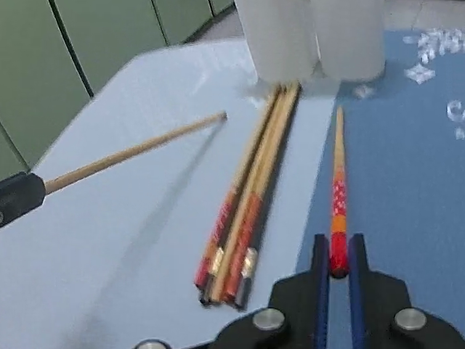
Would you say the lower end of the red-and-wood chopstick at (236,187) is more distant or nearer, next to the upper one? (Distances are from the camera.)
nearer
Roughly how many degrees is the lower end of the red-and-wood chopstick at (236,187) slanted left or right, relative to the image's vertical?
left by 21 degrees
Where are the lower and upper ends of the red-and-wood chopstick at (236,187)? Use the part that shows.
(199,289) and (277,86)
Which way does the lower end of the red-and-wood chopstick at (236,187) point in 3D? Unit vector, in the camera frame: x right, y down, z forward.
(-0.30, 0.71, -0.64)
